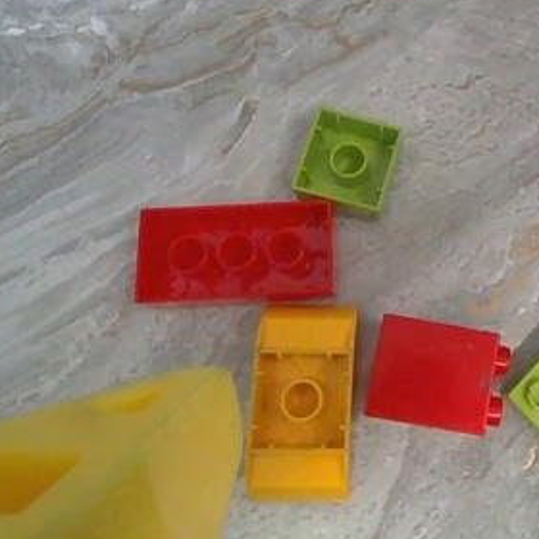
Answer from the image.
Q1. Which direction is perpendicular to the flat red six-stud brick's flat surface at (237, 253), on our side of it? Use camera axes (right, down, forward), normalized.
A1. (-0.15, -0.01, -0.99)

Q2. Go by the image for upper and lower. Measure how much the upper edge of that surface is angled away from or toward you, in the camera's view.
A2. away from me by 2°

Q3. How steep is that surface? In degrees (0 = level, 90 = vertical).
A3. 8°

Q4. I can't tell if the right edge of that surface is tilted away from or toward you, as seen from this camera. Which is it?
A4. toward me

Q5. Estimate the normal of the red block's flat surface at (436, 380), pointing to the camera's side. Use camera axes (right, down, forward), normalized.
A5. (-0.19, -0.12, -0.97)

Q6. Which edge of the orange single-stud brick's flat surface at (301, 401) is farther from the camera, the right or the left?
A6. the left edge

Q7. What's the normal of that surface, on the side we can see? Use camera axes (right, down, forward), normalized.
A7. (-0.29, -0.18, -0.94)

